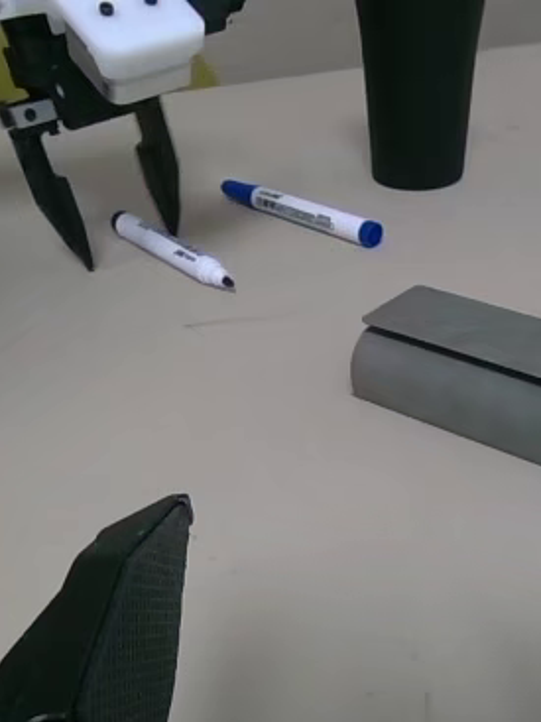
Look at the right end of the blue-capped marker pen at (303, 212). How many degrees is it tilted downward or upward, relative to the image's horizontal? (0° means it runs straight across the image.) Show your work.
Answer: Ends: right (382, 237); left (222, 186)
Result: Downward by 18 degrees
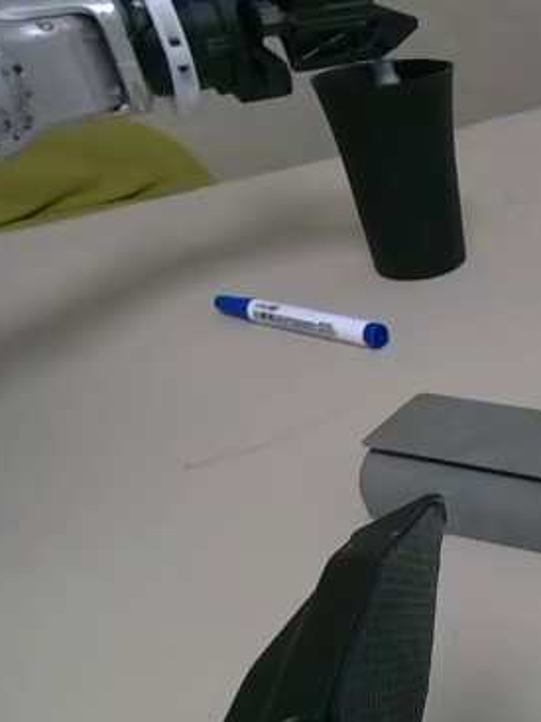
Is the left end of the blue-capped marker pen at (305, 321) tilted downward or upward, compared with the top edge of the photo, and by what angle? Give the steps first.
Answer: Ends: left (214, 301); right (388, 339)
Result: Upward by 12 degrees
